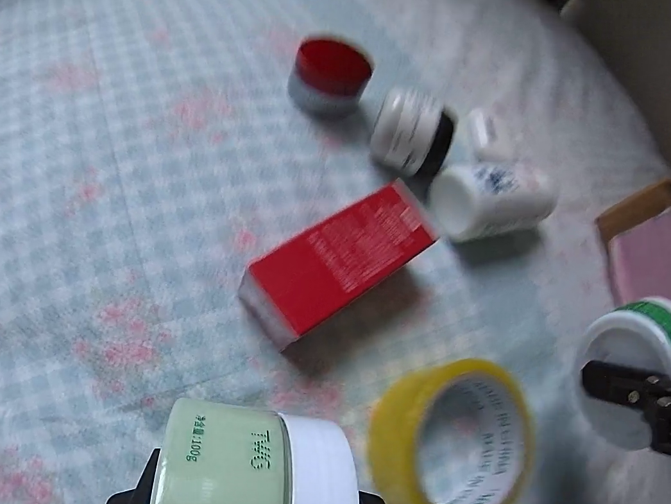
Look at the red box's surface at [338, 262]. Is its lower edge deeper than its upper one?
nope
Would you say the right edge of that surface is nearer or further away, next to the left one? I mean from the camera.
further away
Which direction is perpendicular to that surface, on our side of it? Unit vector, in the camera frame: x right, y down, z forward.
x=0.34, y=-0.38, z=-0.86
